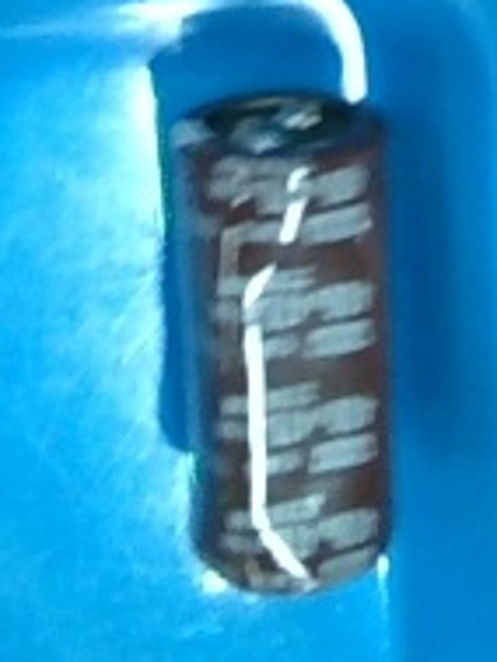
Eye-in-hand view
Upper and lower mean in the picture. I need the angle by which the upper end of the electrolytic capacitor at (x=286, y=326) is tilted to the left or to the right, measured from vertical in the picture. 0 degrees.
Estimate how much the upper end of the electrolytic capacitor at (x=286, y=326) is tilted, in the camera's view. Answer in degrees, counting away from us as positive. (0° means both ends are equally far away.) -31
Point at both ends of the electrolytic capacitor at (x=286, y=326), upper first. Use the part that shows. (x=285, y=86) and (x=287, y=594)
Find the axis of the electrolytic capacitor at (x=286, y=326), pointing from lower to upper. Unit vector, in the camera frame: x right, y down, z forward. [-0.02, -0.86, -0.51]
